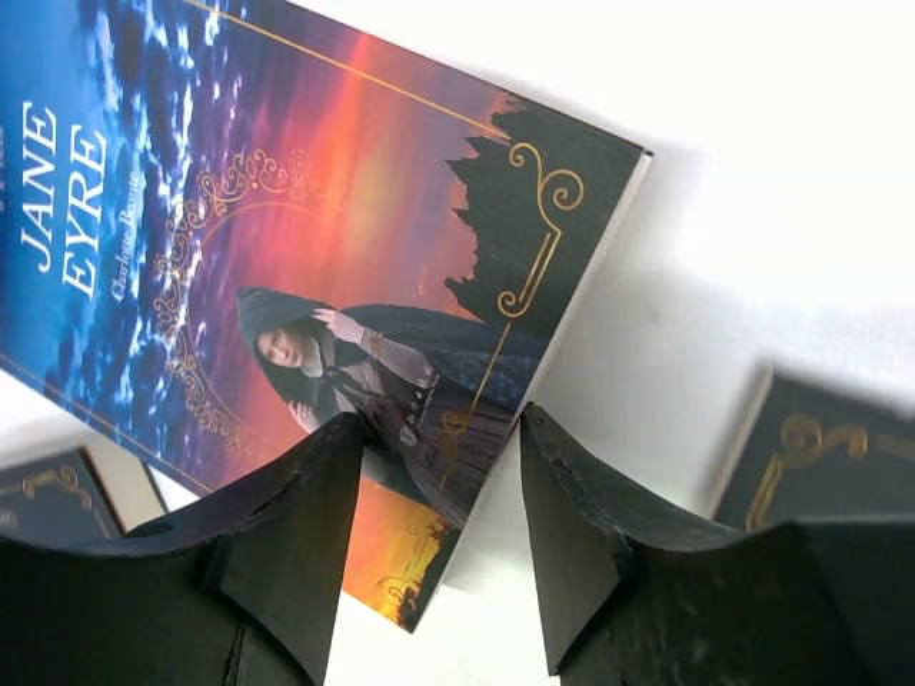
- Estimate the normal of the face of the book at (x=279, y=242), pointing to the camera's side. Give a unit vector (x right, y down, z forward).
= x=-0.33, y=0.23, z=-0.91
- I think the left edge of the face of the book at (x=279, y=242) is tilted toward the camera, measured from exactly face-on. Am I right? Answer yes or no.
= No.
